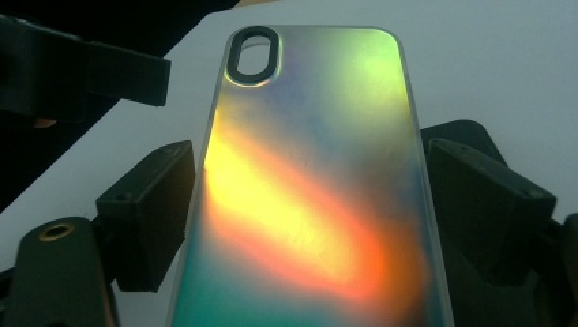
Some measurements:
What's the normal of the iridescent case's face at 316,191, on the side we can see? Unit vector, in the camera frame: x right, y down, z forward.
(-0.03, -0.43, -0.90)

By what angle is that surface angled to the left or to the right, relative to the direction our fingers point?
3° to the left

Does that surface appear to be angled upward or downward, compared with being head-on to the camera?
upward

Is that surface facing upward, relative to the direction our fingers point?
yep

